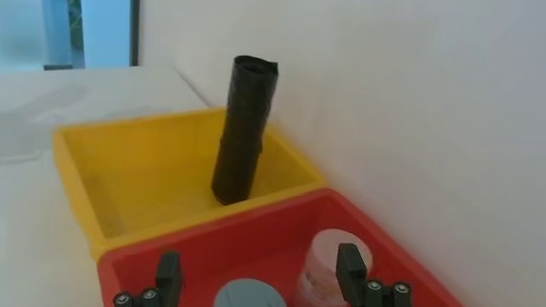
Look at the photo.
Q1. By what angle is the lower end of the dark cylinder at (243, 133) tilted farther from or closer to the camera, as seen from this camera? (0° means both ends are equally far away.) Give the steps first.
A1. Ends: lower (228, 205); upper (259, 58)
Axis, upper to lower (right, down, forward): x=-0.22, y=0.82, z=0.53
Result: 32 degrees farther from the camera.

